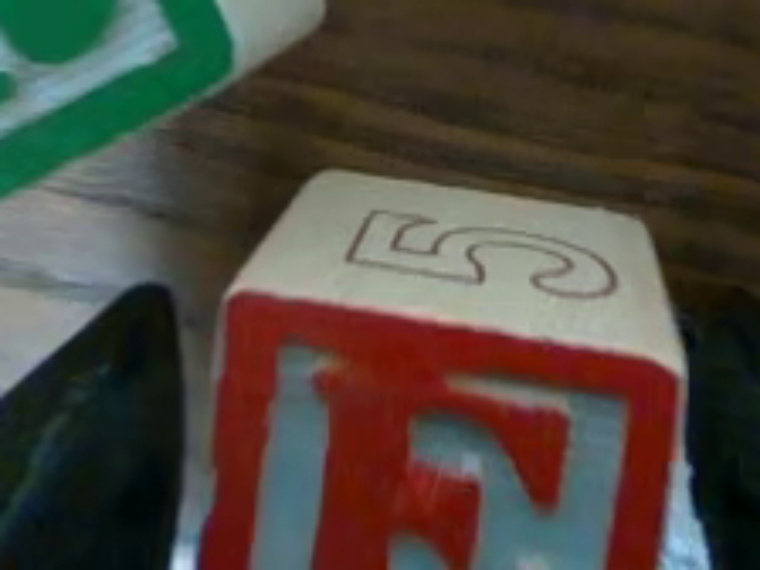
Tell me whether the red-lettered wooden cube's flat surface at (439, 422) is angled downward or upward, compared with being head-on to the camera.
down
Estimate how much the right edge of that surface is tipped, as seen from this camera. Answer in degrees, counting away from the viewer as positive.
-5
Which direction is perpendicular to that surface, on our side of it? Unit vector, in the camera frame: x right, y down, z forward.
x=-0.13, y=0.32, z=-0.94
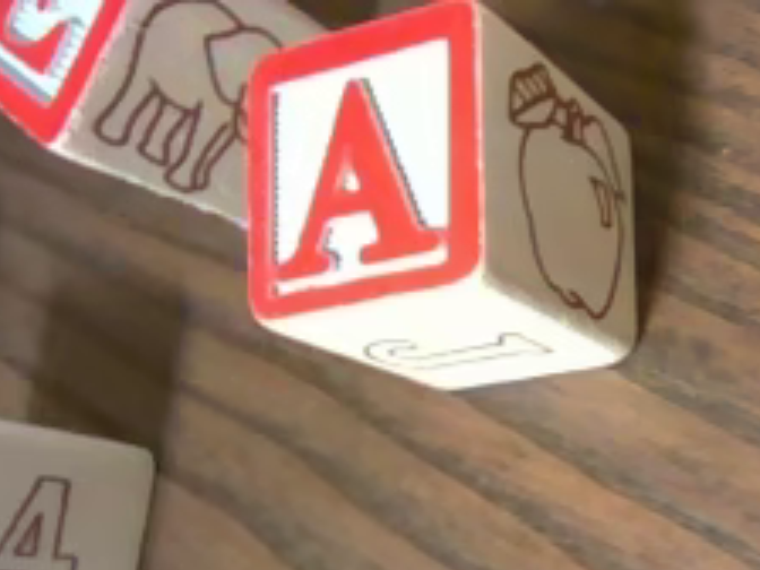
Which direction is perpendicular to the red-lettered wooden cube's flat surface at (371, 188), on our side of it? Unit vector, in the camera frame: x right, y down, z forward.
x=-0.66, y=-0.27, z=-0.71
